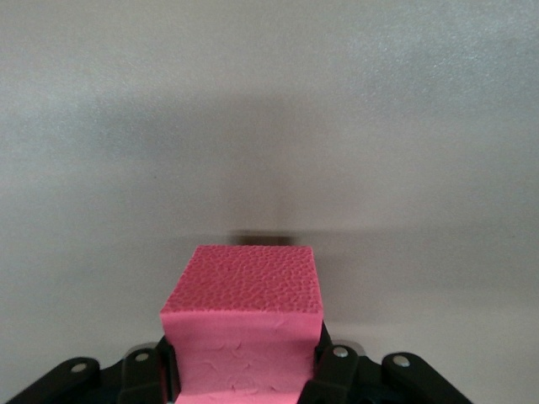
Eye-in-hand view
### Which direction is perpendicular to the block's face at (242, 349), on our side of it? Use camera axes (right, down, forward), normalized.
[-0.01, 0.28, -0.96]

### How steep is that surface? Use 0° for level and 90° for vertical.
5 deg

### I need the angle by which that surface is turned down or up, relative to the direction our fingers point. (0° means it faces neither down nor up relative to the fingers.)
10 deg down

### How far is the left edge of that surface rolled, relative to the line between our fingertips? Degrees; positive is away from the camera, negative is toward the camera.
1

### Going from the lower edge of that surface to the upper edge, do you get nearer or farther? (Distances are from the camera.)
nearer

